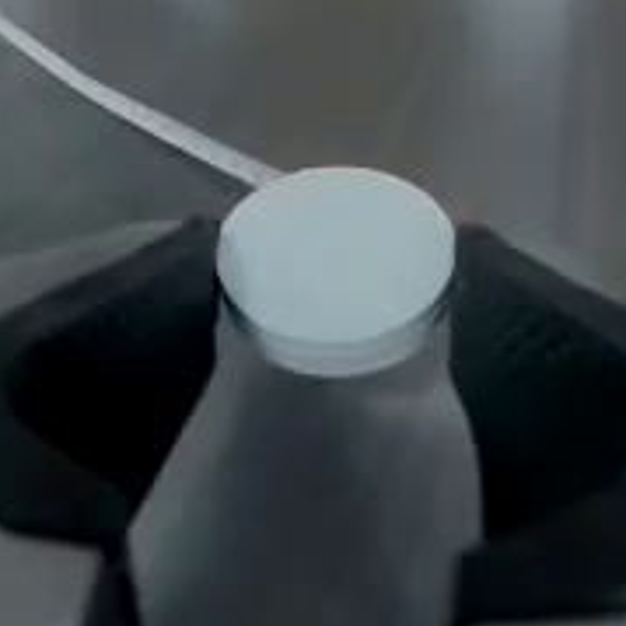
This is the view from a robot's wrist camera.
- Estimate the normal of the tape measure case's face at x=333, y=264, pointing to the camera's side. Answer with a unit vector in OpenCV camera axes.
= x=-0.07, y=-0.24, z=-0.97
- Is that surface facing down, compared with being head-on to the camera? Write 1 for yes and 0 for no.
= 0
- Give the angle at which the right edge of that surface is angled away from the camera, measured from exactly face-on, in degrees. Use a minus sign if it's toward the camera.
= -2
